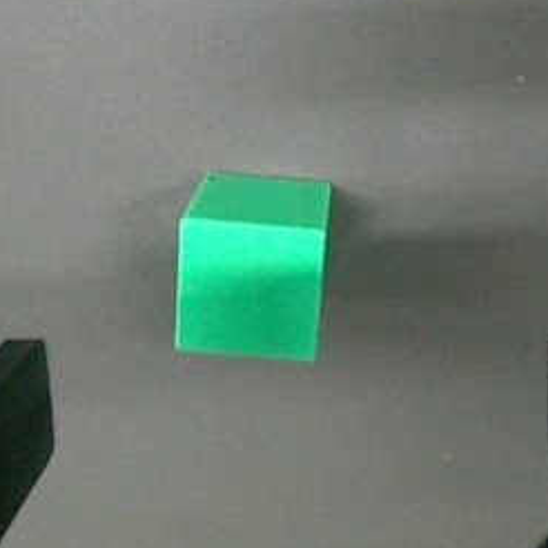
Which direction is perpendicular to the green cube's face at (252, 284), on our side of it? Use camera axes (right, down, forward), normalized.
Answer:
x=-0.13, y=0.43, z=-0.89
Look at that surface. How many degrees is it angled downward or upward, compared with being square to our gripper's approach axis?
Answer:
7 degrees down.
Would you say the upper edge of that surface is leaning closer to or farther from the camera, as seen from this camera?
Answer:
Closer.
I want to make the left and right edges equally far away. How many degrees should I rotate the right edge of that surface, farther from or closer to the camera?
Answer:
Turn it 10 degrees farther from the camera.
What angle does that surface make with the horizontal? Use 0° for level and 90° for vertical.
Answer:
2 degrees.
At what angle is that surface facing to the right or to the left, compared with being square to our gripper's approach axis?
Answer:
3 degrees left.
